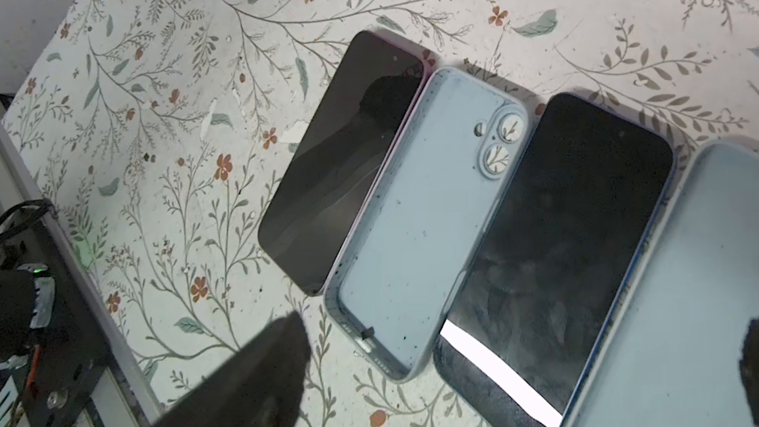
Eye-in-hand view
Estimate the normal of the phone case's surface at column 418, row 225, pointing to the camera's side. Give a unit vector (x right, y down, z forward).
x=-0.64, y=-0.07, z=-0.76
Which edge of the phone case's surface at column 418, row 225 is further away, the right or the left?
Left
